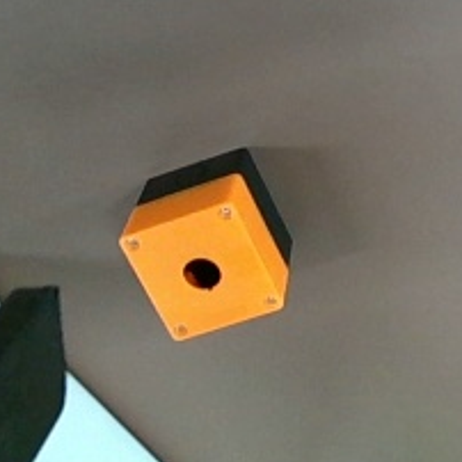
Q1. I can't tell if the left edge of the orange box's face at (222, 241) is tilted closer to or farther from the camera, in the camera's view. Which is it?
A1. farther

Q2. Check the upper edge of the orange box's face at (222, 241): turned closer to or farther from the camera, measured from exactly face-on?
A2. closer

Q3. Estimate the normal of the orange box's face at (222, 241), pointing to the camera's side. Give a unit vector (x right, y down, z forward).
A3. [-0.15, 0.56, -0.81]

